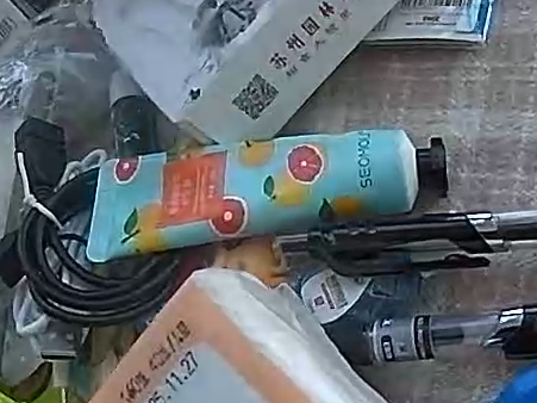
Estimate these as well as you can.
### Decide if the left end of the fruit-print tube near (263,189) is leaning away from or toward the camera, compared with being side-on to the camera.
Away

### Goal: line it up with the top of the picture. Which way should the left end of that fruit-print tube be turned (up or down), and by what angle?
Turn it up by 8°

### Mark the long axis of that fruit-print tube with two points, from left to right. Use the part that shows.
(81,218) and (447,166)

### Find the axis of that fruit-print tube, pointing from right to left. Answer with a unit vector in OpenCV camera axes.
(-0.93, 0.12, 0.35)

